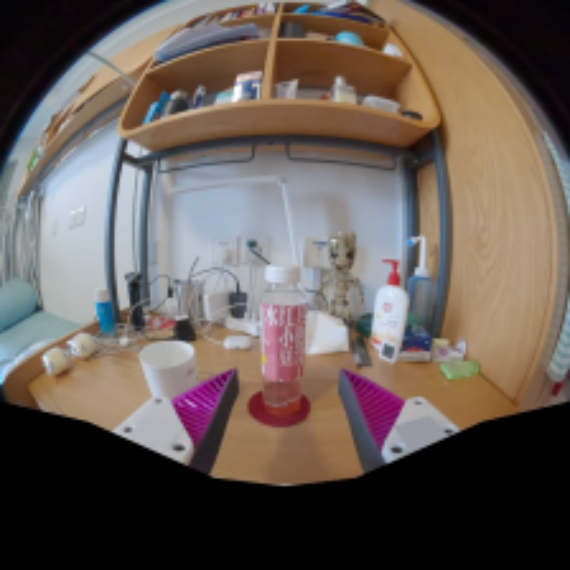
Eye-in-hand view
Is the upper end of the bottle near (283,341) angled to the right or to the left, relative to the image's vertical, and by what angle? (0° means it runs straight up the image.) Right by 2 degrees
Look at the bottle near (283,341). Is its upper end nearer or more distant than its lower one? Nearer
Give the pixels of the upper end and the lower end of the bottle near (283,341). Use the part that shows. (285,266) and (281,416)
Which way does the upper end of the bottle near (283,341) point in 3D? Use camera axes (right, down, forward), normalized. x=0.03, y=-0.99, z=-0.16
